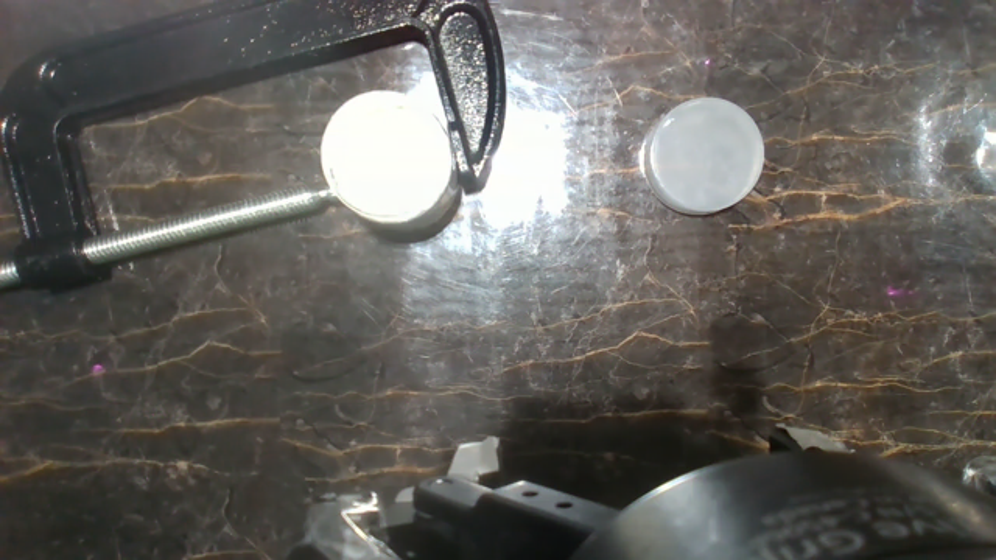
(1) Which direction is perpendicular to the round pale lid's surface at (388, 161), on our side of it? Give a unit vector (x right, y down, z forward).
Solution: x=0.06, y=0.07, z=-1.00
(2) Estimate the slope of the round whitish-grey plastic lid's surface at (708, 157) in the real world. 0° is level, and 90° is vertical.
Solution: 7 deg
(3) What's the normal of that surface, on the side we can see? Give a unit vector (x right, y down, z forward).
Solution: x=-0.11, y=0.10, z=-0.99
